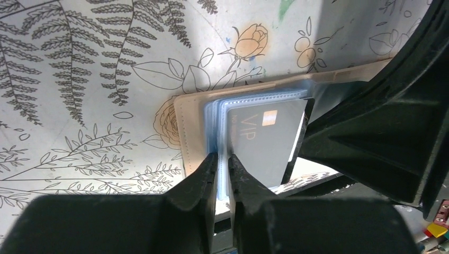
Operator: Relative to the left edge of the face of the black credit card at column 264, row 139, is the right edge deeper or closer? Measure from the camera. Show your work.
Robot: Normal (right, down, forward): x=0.28, y=0.60, z=-0.75
Result: Deeper
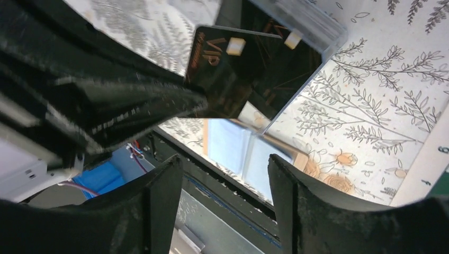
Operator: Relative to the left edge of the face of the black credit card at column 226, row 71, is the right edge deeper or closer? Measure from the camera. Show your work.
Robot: Normal (right, down, forward): x=0.39, y=0.74, z=-0.55
Result: Deeper
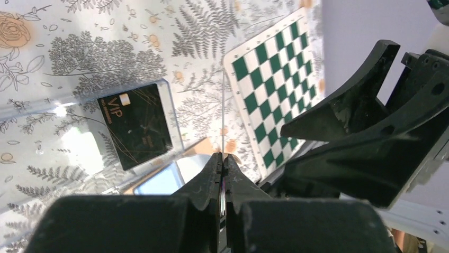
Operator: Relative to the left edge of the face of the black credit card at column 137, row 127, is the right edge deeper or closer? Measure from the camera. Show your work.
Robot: Normal (right, down, forward): x=0.68, y=0.15, z=-0.72
Result: Deeper
